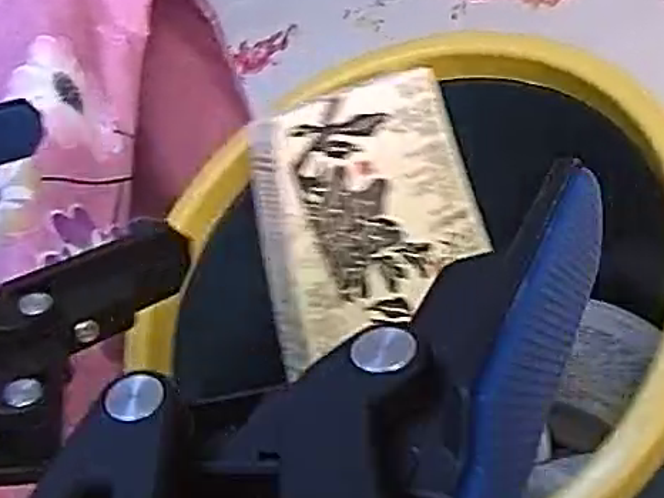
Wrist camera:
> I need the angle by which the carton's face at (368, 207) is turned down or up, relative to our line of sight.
13° up.
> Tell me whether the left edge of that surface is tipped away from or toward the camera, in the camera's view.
Away from the camera.
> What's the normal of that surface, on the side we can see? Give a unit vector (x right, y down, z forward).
x=-0.35, y=-0.17, z=-0.92
